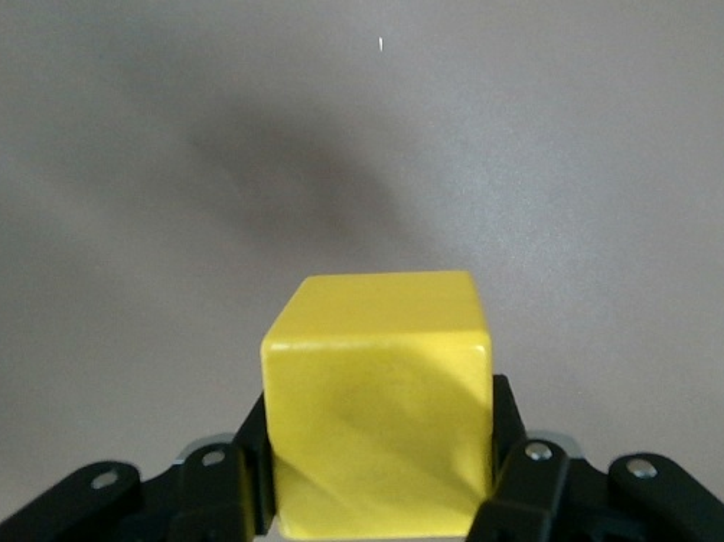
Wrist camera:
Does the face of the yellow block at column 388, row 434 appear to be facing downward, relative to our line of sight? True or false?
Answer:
true
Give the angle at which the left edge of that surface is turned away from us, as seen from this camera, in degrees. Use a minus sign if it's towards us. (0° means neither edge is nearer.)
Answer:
3
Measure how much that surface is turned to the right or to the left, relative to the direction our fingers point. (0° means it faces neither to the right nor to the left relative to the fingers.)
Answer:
0 degrees
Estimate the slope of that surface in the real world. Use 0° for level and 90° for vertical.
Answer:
3 degrees
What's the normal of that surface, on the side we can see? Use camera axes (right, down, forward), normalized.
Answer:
[-0.10, 0.22, -0.97]
